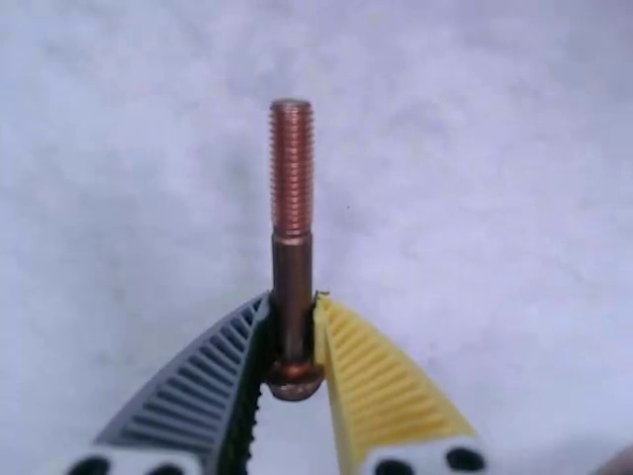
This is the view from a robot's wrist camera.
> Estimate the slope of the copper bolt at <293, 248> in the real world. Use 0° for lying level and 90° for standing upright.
1°
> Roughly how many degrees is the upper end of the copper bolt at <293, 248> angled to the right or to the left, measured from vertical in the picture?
0°
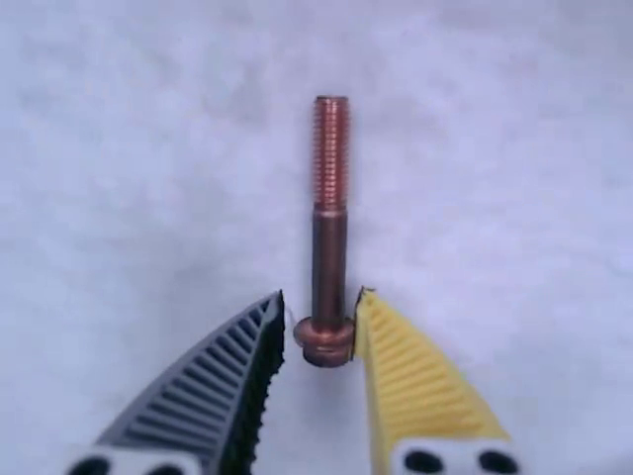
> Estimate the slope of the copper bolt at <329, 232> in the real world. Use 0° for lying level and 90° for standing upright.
11°
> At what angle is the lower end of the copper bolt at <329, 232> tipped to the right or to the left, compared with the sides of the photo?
Left by 1°
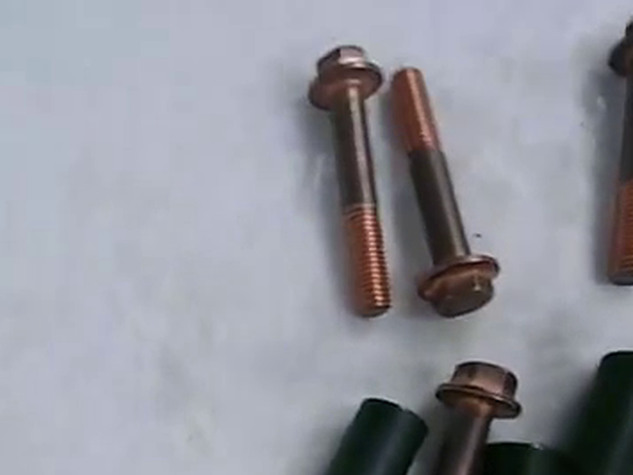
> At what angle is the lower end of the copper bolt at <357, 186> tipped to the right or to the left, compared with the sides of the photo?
Right by 7°
